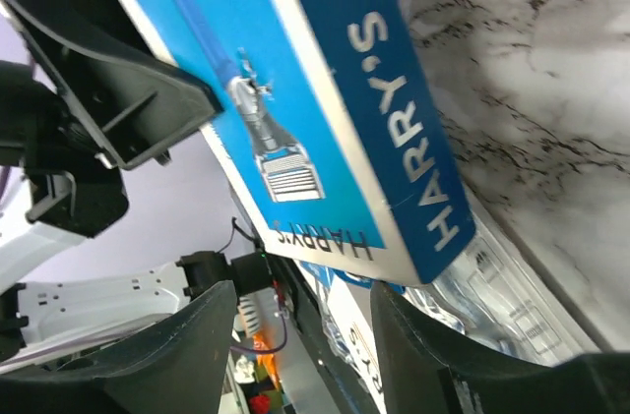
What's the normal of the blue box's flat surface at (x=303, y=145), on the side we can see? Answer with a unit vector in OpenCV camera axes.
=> x=-0.72, y=0.49, z=-0.49
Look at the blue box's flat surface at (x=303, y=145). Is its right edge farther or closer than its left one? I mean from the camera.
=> Closer
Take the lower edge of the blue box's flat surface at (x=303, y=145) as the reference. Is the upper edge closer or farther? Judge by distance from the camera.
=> Closer
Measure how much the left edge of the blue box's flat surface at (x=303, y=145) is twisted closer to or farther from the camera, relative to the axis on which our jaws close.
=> 47 deg farther from the camera
